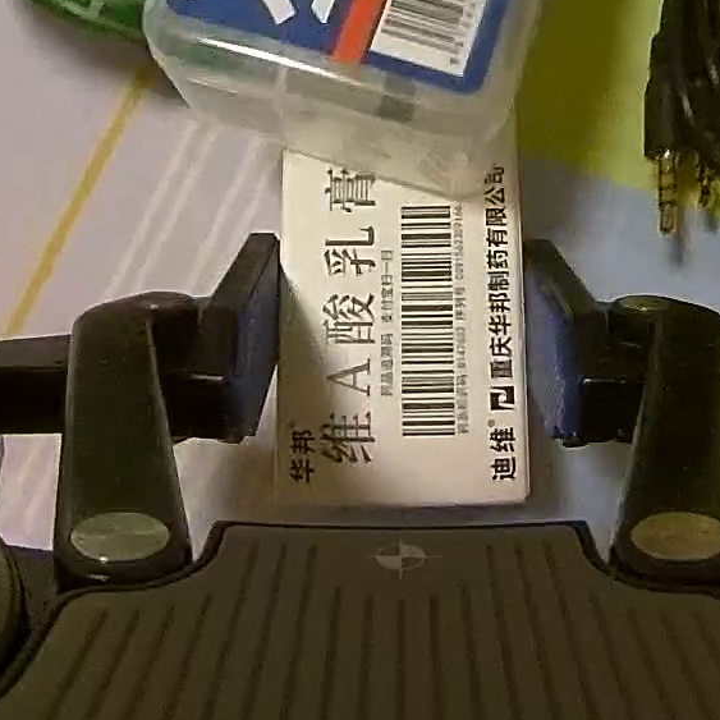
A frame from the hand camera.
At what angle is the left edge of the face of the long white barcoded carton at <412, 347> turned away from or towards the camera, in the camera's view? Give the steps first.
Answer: Normal (right, down, forward): (-0.10, -0.16, -0.98)
Result: 3° away
